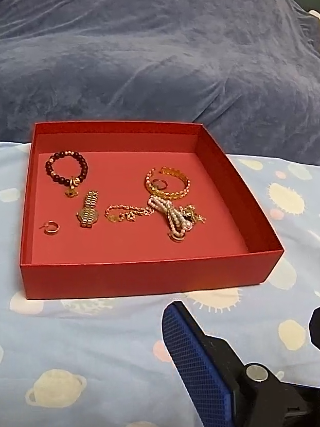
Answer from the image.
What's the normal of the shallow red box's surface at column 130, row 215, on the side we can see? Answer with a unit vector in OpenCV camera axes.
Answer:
x=0.19, y=-0.72, z=-0.67
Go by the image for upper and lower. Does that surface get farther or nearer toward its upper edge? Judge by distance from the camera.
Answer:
farther
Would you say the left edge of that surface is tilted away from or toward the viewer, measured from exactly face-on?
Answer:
toward
